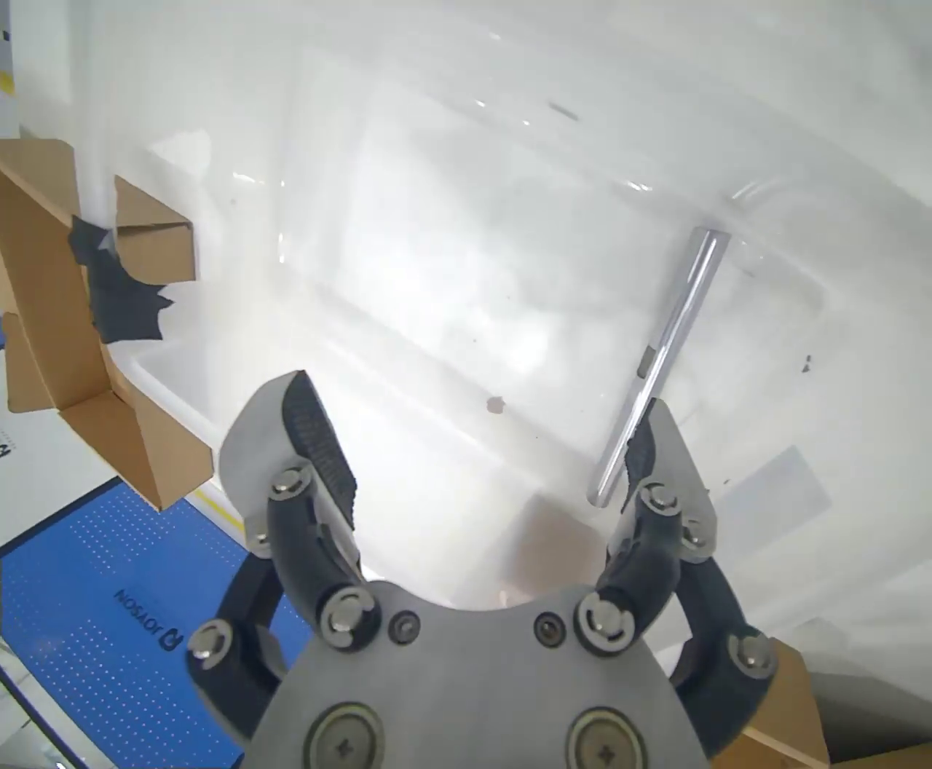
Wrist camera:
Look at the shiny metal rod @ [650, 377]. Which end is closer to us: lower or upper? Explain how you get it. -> Ends: upper [717, 230]; lower [589, 503]
Axis, lower to upper (right, down, forward): x=0.15, y=-0.86, z=-0.49
Result: upper
